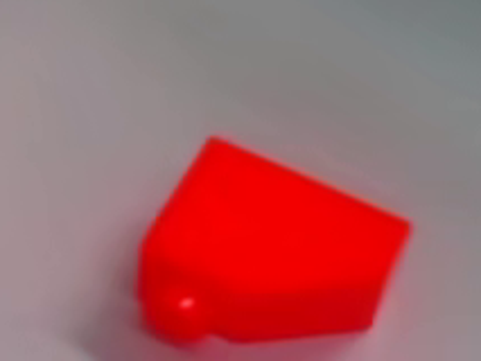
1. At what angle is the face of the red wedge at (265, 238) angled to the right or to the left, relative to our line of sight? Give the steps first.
Normal (right, down, forward): (0.04, -0.46, -0.89)
Result: 3° to the right
